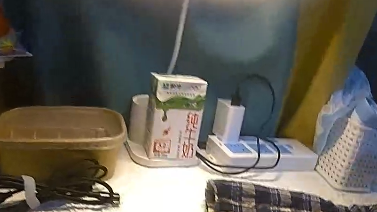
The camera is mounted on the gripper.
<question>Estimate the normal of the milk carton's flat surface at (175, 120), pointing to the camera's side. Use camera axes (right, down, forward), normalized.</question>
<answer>[0.31, 0.26, -0.92]</answer>
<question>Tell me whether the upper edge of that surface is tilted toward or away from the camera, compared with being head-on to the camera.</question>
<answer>Toward.</answer>
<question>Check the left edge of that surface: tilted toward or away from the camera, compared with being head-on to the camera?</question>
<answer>Toward.</answer>
